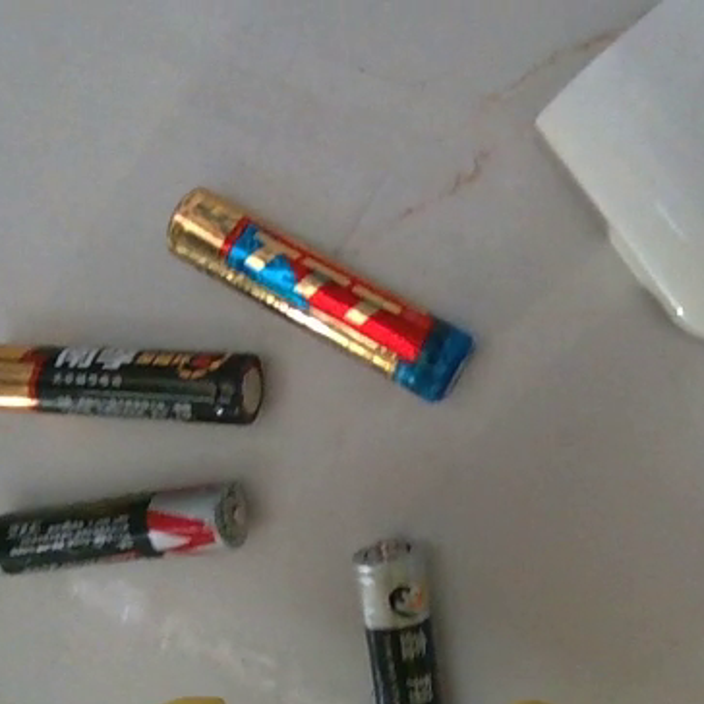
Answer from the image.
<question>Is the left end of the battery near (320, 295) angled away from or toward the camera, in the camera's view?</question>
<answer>Away from the camera.</answer>
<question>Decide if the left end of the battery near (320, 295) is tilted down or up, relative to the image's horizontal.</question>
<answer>Up.</answer>
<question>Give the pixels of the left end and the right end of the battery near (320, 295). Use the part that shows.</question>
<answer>(174, 213) and (459, 374)</answer>
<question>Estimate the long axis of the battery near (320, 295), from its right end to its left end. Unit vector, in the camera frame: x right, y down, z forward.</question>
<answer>(-0.85, -0.48, 0.20)</answer>
